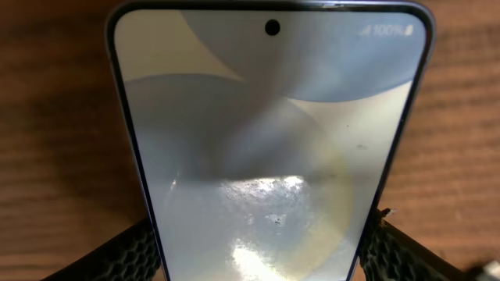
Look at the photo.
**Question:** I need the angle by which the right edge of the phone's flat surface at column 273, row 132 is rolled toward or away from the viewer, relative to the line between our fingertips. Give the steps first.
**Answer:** Normal (right, down, forward): x=0.03, y=0.48, z=-0.88
Line between the fingertips: x=1.00, y=0.01, z=0.00
Result: Away by 2°.

